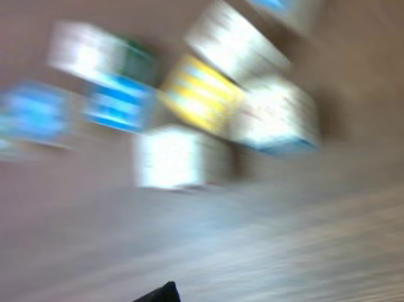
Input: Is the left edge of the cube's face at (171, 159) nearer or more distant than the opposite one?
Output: More distant.
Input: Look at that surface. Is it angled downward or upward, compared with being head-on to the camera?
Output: Upward.
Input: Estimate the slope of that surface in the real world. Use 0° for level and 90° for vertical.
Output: 1 deg.
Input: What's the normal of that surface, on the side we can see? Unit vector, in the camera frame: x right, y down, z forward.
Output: (-0.60, -0.17, -0.78)
